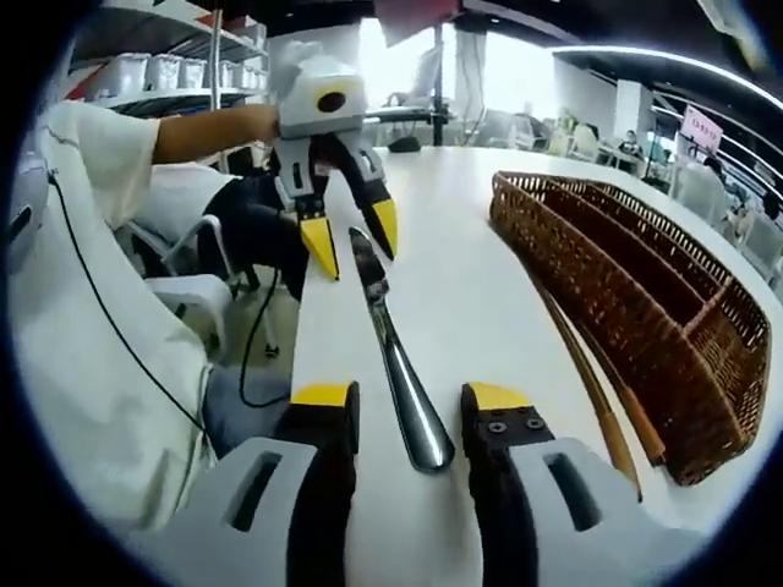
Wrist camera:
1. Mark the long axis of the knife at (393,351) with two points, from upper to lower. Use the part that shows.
(356,226) and (435,472)
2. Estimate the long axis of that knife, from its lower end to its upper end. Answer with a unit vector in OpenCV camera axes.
x=-0.23, y=-0.63, z=0.74
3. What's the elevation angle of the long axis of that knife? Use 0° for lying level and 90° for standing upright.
0 deg
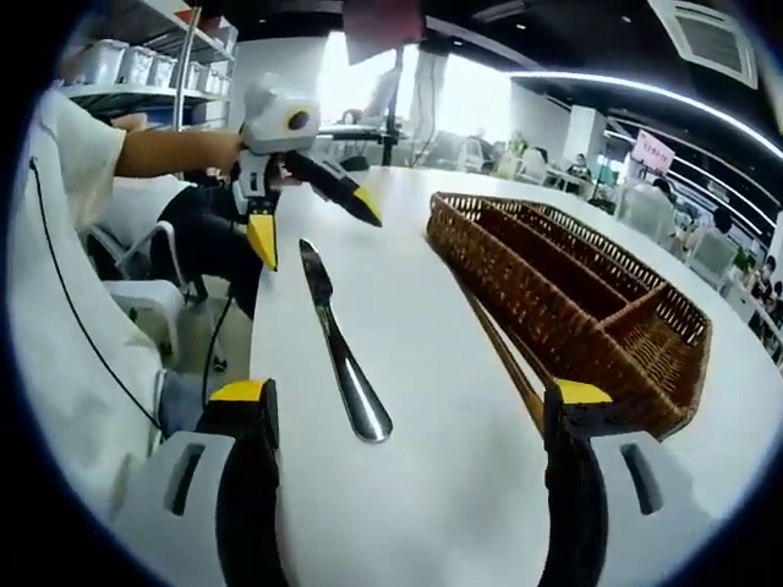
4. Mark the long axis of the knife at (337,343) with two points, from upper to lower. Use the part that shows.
(305,238) and (378,442)
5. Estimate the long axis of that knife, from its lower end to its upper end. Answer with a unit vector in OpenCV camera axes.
x=-0.39, y=-0.58, z=0.71
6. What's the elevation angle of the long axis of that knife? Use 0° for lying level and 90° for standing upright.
0 deg
